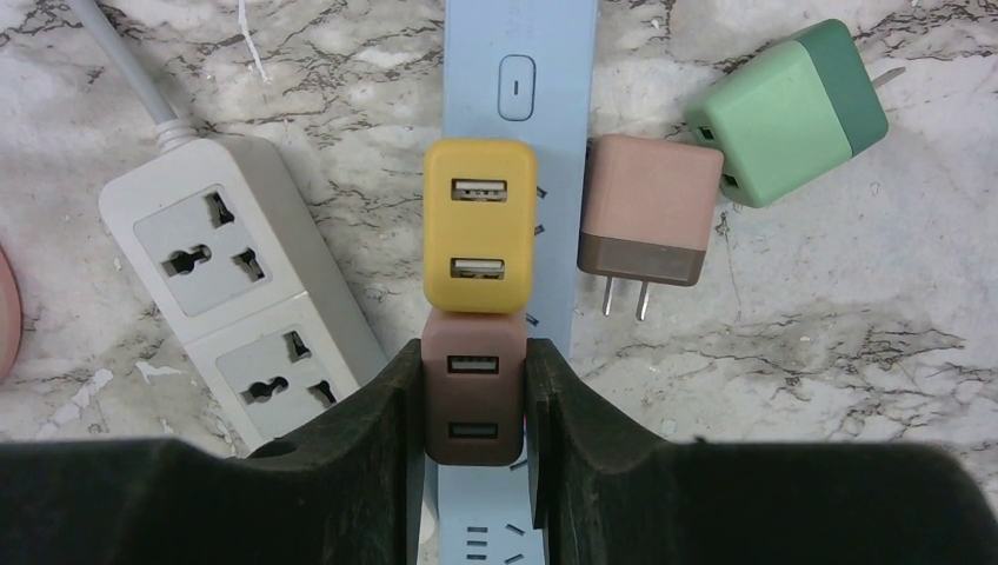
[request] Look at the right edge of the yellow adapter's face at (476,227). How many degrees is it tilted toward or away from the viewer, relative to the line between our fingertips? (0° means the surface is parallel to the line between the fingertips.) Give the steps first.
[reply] Normal (right, down, forward): x=-0.02, y=0.24, z=-0.97
Line between the fingertips: x=1.00, y=-0.01, z=0.00
Result: toward by 2°
